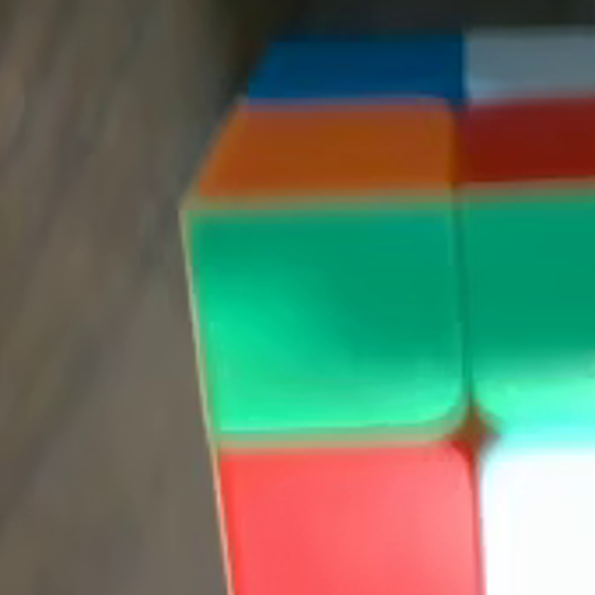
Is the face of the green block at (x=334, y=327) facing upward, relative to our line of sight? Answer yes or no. no
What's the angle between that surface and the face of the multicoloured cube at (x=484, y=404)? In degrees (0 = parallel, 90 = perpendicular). 1 degree
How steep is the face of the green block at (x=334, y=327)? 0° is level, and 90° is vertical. 2 degrees
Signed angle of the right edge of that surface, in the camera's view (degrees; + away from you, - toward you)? -7
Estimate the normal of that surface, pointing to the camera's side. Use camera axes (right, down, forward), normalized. x=-0.14, y=0.45, z=-0.88
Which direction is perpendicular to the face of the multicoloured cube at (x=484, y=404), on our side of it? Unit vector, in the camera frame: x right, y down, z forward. x=-0.16, y=0.46, z=-0.88
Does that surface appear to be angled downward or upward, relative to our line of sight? downward
